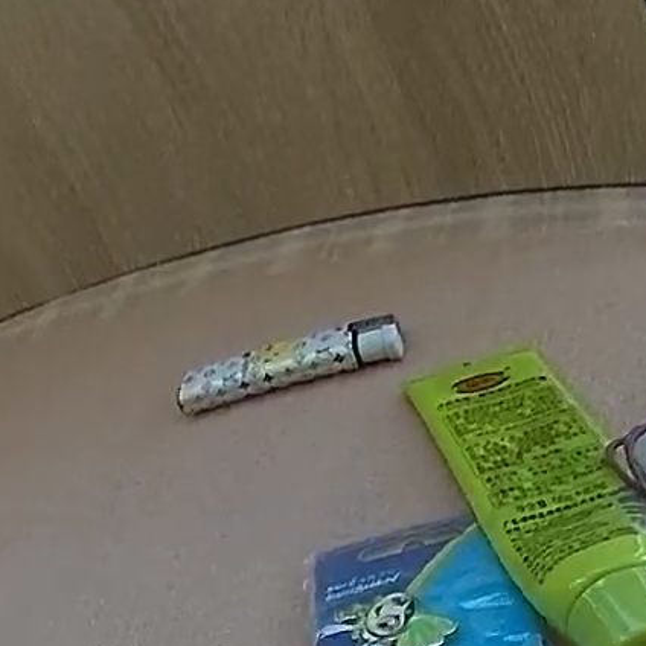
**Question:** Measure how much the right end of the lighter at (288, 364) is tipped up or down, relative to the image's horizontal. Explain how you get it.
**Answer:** Ends: right (402, 334); left (175, 400)
Result: Up by 16 degrees.

